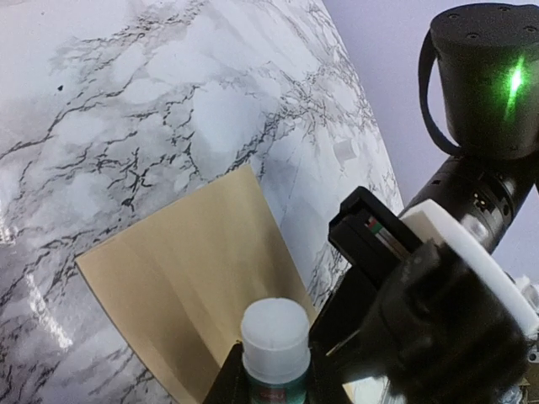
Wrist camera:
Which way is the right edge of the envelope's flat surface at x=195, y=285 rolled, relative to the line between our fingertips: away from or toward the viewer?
away from the viewer
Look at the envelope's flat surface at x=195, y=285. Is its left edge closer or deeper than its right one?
closer
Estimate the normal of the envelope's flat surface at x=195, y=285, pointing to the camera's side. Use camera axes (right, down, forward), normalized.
x=0.78, y=-0.21, z=-0.59
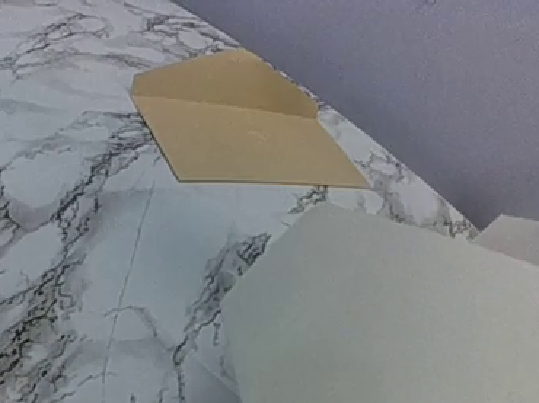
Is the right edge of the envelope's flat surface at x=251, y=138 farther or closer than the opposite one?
farther
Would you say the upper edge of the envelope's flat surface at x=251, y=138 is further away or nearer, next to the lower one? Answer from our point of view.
further away
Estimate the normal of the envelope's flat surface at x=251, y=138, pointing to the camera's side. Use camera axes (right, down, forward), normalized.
x=0.47, y=-0.70, z=-0.53
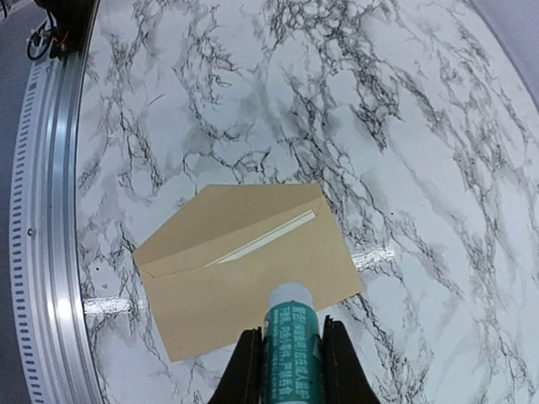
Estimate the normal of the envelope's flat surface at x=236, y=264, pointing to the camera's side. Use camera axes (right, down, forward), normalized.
x=-0.01, y=-0.24, z=-0.97
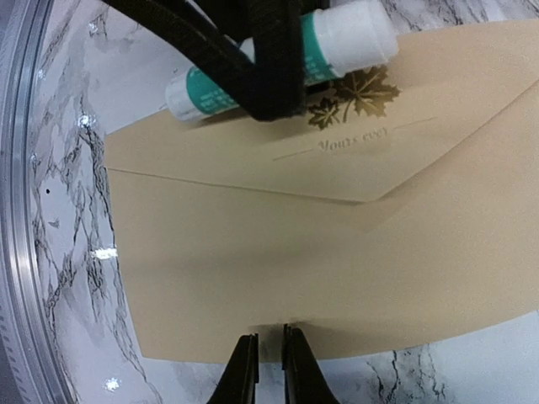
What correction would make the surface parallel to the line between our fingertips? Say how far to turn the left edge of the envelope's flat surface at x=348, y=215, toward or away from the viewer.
turn it 18 degrees toward the viewer
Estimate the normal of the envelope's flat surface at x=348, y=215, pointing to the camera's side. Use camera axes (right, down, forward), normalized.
x=-0.29, y=-0.04, z=-0.96
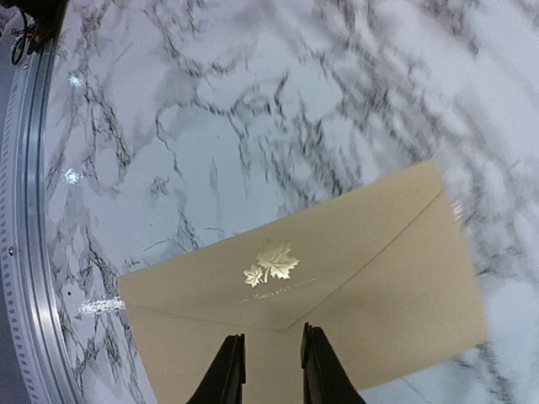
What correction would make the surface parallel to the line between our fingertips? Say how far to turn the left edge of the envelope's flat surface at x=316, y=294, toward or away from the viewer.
turn it 16 degrees toward the viewer
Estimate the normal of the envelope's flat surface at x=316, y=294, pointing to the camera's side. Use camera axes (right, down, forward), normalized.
x=-0.25, y=-0.15, z=-0.96
